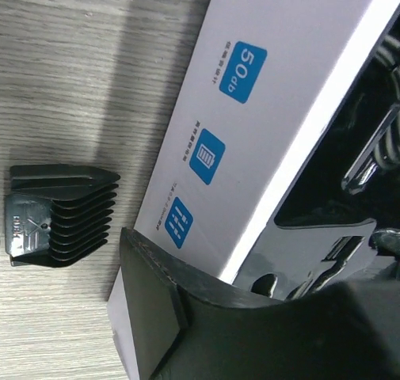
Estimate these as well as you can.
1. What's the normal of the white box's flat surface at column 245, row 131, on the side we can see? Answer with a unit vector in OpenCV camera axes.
(-0.80, -0.03, -0.59)
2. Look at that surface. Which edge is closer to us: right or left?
The right edge
